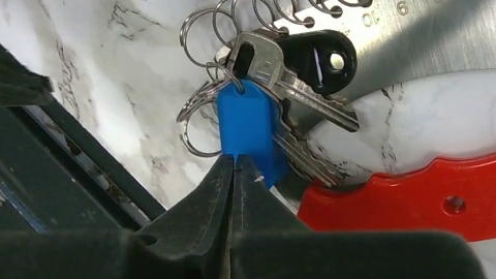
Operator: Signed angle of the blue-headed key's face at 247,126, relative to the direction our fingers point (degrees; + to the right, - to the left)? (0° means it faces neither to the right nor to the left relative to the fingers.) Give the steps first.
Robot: Normal (right, down, forward): x=-0.32, y=0.32, z=-0.89
Fingers: x=0.00, y=-0.81, z=0.59
Result: -22
